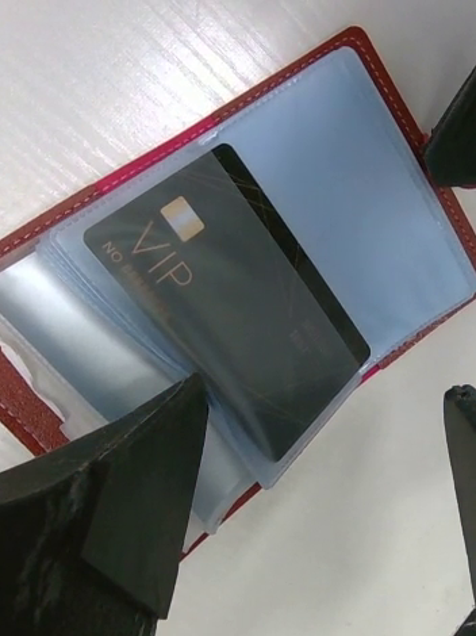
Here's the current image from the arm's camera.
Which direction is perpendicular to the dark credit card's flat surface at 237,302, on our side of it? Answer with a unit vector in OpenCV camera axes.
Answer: (0.38, -0.09, -0.92)
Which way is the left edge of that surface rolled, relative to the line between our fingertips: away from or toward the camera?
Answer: Toward the camera.
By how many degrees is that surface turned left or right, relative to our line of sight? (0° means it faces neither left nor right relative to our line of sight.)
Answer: 22 degrees right.
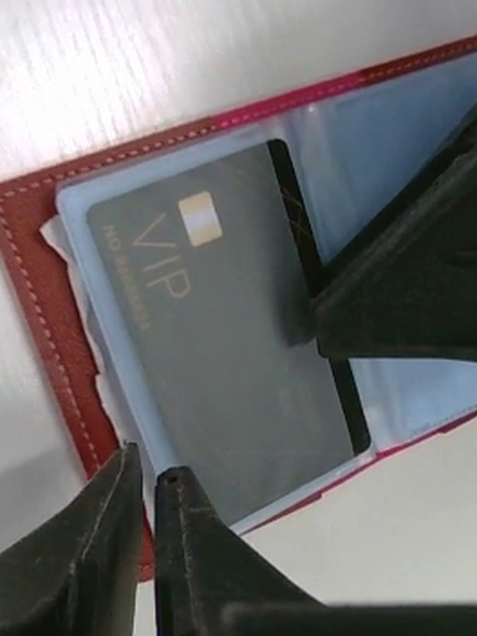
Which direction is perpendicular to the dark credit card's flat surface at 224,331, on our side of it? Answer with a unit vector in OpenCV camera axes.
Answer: (0.42, 0.05, -0.90)
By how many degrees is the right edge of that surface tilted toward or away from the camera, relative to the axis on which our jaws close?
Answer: 20 degrees away from the camera.
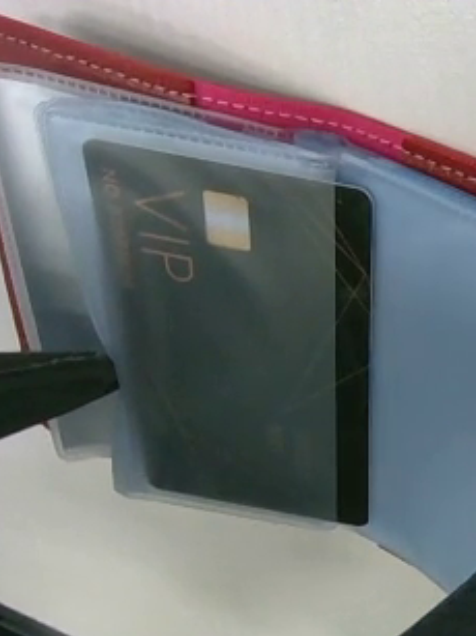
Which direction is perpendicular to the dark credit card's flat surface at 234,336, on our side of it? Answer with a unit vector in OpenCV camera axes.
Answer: (-0.48, 0.43, -0.76)
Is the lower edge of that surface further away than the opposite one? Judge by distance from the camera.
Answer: Yes.
